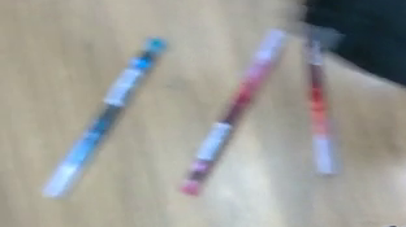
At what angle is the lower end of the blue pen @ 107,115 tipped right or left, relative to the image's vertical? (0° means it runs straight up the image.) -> left by 34 deg
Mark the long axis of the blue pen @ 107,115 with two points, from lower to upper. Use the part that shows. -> 50,198 and 159,38
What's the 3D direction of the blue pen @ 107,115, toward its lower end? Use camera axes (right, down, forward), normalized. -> x=-0.53, y=0.85, z=0.01
